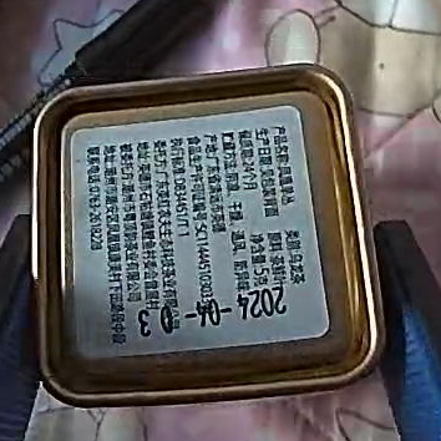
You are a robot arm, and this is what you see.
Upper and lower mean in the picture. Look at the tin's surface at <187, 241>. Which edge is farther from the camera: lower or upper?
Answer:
Upper.
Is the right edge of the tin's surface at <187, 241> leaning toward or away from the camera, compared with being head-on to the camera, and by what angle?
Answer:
Toward by 10 degrees.
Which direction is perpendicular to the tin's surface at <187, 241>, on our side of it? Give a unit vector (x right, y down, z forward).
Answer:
x=-0.13, y=-0.23, z=-0.96
